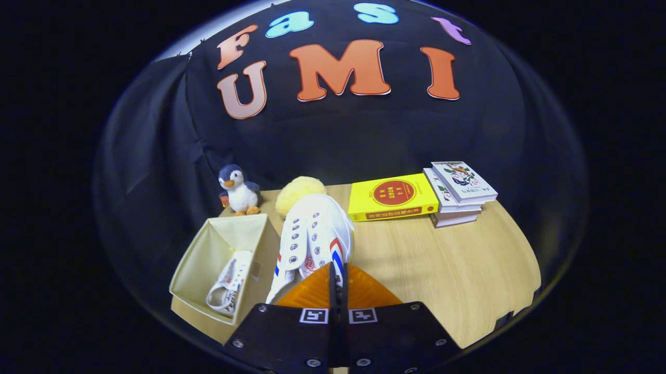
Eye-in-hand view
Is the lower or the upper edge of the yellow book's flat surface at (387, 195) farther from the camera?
the upper edge
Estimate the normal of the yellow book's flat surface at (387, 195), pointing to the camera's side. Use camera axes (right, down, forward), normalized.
x=-0.29, y=-0.81, z=-0.51
